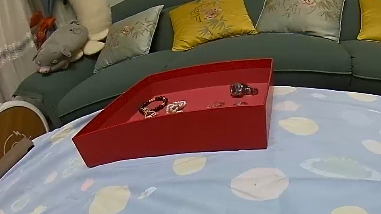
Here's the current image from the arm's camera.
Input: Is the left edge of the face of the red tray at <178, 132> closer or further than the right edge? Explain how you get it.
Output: Normal (right, down, forward): (-0.28, 0.40, -0.87)
Result: Further.
